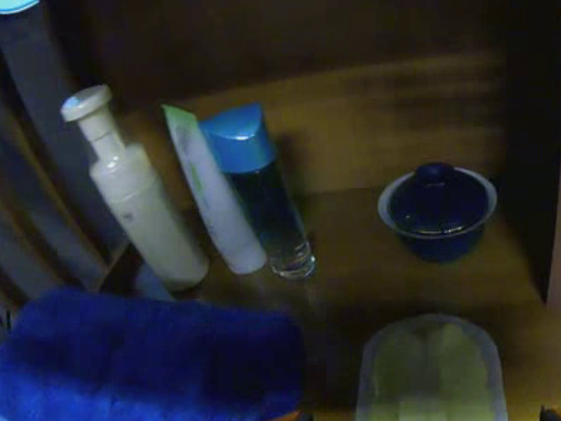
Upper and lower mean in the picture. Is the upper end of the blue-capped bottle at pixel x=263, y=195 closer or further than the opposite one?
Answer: Closer
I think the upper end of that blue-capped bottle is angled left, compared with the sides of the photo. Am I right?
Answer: Yes
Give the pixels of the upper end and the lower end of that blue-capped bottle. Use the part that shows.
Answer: x=228, y=110 and x=303, y=278
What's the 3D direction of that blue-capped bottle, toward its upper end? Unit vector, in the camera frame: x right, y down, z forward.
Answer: x=-0.30, y=-0.75, z=-0.59
